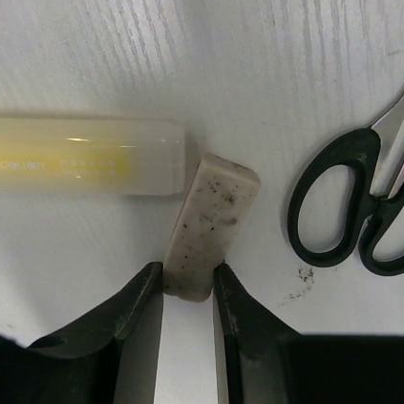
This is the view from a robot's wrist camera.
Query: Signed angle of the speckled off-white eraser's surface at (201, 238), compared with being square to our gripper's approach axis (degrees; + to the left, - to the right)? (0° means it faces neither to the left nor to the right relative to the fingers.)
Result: 4
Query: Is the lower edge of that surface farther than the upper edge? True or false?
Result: true
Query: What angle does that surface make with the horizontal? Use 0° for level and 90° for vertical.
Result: 4 degrees
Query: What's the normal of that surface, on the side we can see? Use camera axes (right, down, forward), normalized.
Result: x=-0.07, y=0.41, z=-0.91
